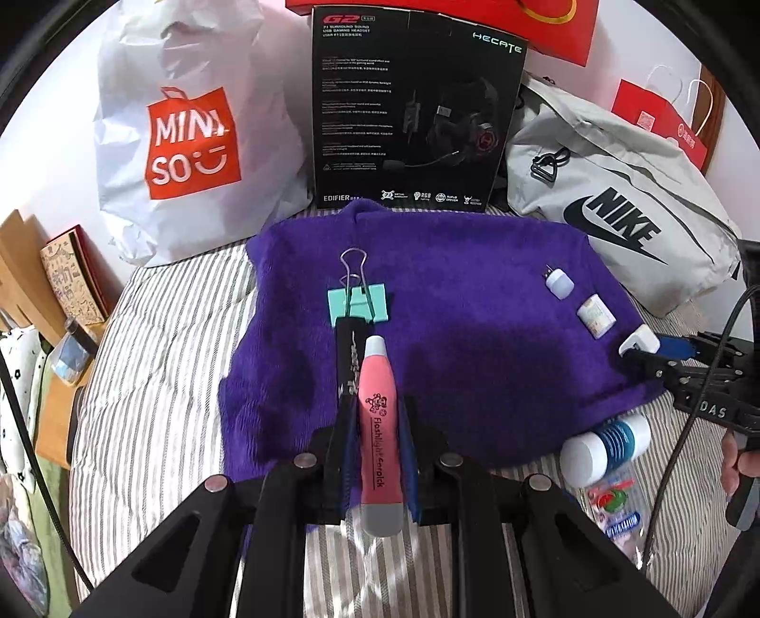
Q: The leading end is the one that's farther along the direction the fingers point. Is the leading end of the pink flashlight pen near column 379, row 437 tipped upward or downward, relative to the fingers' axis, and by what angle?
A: 45 degrees up
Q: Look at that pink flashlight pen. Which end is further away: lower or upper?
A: upper
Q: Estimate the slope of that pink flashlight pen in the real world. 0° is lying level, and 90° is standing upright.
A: 6 degrees
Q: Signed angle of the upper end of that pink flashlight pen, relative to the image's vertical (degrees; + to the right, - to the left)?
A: -2
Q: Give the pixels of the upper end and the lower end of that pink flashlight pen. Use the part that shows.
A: column 375, row 335 and column 382, row 537
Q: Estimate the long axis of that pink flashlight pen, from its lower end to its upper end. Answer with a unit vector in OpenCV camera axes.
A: [-0.04, -0.83, 0.55]
